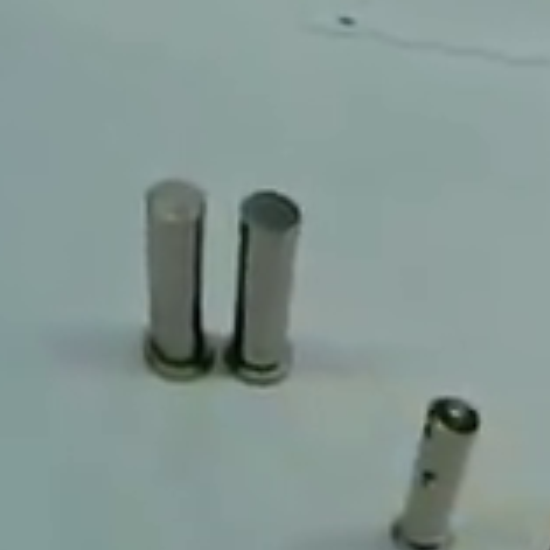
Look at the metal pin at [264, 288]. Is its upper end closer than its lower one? yes
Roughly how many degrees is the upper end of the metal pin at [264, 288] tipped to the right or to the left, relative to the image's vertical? 5° to the right
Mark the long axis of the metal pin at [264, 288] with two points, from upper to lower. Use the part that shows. [275, 192] and [258, 384]
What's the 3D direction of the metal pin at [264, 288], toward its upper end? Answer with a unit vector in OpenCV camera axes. [0.11, -0.75, -0.66]
